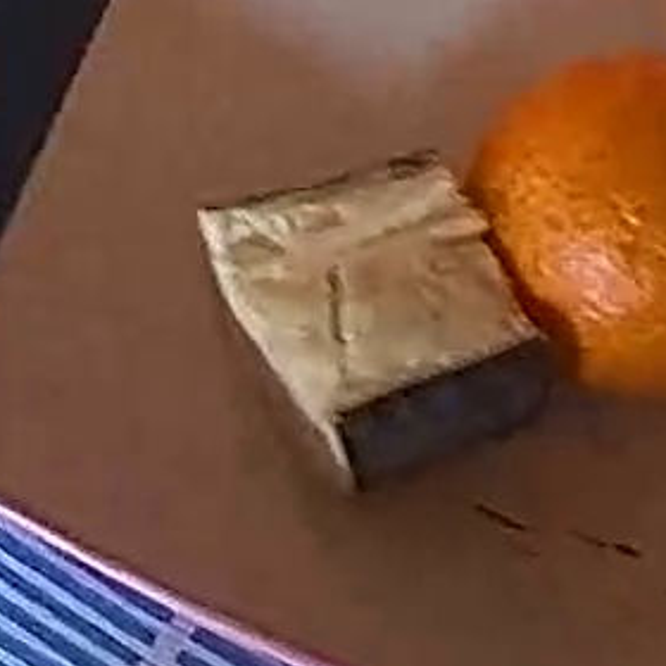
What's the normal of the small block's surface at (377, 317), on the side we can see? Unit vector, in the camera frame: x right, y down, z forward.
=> [0.06, -0.29, -0.96]
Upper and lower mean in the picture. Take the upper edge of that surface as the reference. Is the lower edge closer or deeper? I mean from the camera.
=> closer
